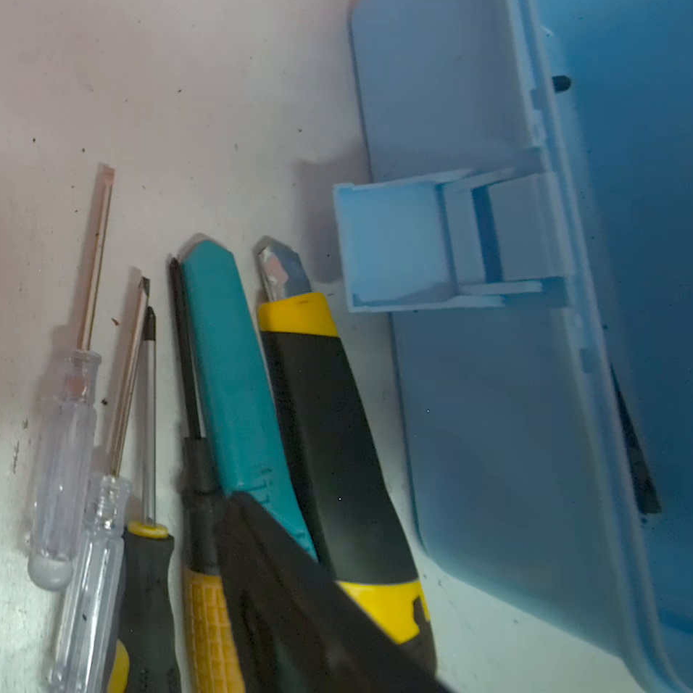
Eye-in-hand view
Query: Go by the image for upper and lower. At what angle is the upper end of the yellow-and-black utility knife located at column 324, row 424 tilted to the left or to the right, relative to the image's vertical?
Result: 17° to the left
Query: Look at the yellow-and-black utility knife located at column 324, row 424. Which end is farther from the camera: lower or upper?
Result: The lower end
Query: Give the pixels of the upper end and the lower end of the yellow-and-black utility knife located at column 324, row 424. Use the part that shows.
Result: column 269, row 239 and column 398, row 670
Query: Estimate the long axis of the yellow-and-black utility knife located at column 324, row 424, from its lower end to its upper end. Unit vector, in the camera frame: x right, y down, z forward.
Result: [-0.23, -0.96, -0.12]
